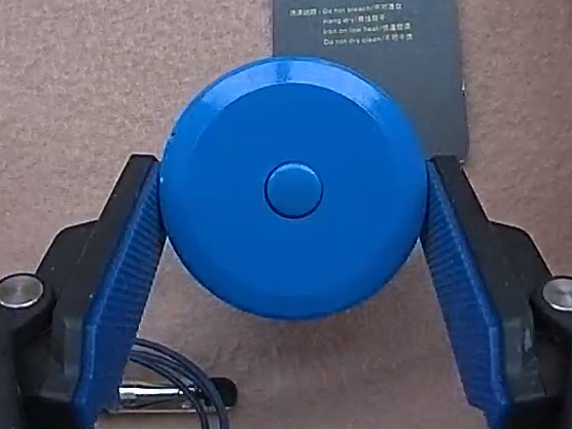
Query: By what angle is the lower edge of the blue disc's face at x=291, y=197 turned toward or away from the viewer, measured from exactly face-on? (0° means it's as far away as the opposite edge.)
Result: Away from the viewer by 6 deg.
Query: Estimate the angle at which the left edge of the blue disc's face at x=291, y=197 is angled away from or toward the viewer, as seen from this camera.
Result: Away from the viewer by 1 deg.
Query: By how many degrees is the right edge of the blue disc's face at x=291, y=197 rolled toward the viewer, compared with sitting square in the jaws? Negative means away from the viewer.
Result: 1
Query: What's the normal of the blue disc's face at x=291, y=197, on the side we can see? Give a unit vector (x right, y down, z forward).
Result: [-0.03, 0.14, -0.99]
